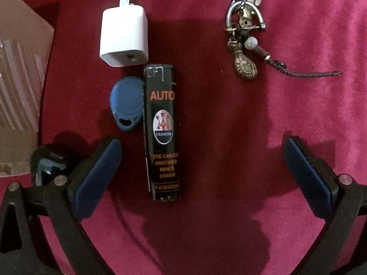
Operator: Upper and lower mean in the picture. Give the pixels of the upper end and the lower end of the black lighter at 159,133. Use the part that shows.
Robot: 158,64 and 165,201
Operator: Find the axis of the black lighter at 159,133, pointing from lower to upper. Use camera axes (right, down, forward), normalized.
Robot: [-0.05, -1.00, -0.08]
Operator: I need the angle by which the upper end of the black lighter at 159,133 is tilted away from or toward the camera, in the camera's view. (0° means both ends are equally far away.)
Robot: Toward the camera by 4 degrees.
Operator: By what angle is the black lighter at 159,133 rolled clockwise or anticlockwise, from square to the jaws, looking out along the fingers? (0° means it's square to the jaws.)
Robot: Anticlockwise by 4 degrees.
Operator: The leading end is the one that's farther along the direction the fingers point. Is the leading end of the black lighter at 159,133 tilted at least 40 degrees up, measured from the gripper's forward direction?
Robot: Yes.
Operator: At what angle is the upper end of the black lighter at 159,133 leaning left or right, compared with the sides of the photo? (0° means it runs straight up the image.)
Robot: Left by 3 degrees.
